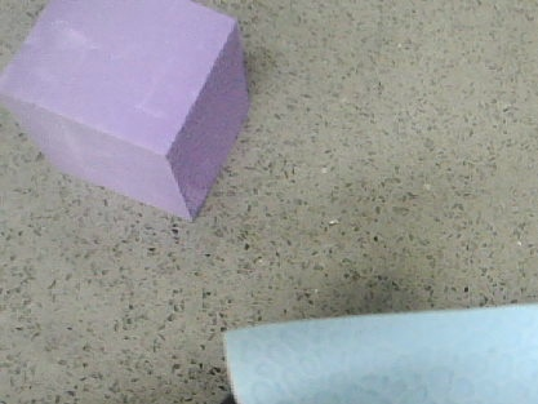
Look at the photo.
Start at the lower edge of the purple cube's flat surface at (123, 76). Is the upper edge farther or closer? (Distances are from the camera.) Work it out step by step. Normal (right, down, forward): [-0.03, -0.38, -0.92]
Result: farther
